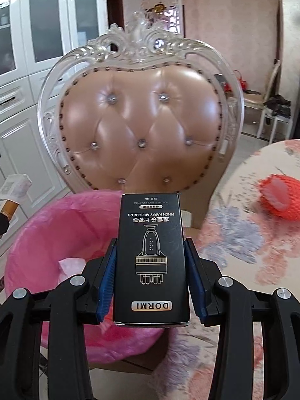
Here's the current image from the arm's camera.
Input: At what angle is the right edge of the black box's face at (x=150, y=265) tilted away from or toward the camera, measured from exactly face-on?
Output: 4 deg toward the camera
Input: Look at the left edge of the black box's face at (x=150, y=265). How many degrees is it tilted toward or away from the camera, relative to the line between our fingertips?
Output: 3 deg away from the camera
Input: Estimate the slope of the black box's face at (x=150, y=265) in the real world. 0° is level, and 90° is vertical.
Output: 10 deg
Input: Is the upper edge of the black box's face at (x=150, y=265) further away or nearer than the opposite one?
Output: further away
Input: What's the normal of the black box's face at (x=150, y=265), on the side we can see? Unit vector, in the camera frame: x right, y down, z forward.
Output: x=-0.06, y=-0.61, z=-0.79
